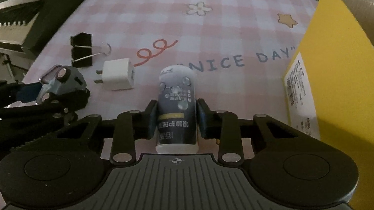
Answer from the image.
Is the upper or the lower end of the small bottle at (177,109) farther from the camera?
the upper end
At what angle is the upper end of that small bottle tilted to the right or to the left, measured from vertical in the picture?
1° to the left
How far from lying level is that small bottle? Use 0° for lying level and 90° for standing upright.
0°
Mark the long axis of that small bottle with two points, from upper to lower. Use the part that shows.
(176,64) and (178,154)
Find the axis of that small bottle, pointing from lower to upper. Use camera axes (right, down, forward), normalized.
x=-0.04, y=-0.90, z=0.43
